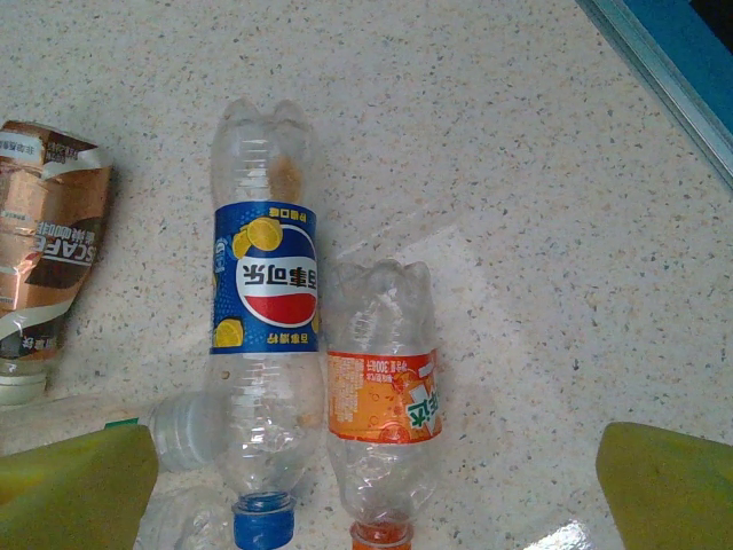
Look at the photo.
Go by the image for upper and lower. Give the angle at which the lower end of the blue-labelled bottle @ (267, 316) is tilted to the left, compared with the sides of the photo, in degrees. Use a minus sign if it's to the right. -1
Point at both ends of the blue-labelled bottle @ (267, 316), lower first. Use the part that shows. (272, 548) and (264, 99)
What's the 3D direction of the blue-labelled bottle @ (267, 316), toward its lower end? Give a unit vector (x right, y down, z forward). (0.04, 0.99, -0.13)
